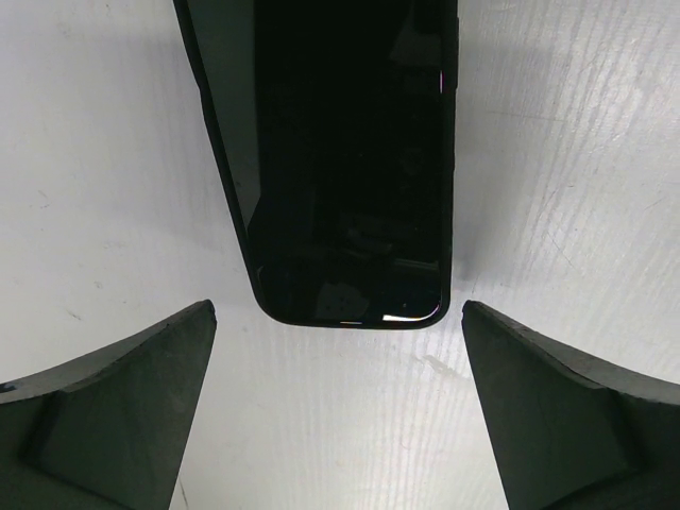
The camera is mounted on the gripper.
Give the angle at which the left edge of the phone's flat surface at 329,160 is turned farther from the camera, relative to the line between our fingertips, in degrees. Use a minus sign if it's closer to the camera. 10
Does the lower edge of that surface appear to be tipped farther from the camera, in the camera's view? Yep
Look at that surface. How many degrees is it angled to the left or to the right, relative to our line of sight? 12 degrees to the left
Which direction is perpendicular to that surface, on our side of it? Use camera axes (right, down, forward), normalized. (-0.17, 0.53, -0.83)
